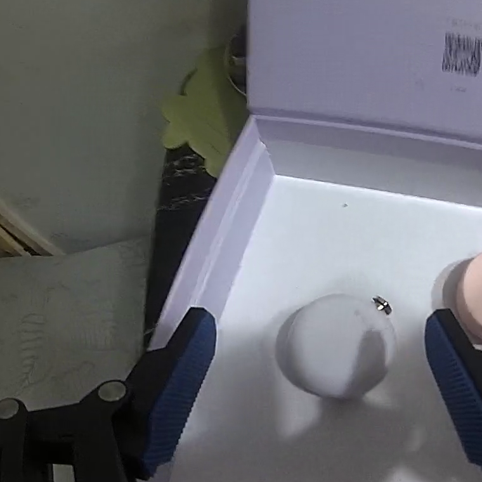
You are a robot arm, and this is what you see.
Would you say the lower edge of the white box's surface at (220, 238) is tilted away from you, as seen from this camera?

Yes.

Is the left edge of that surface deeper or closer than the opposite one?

Closer.

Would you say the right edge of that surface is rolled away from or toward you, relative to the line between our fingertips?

Away from me.

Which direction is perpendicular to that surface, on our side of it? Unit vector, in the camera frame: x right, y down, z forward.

(0.88, 0.15, -0.45)

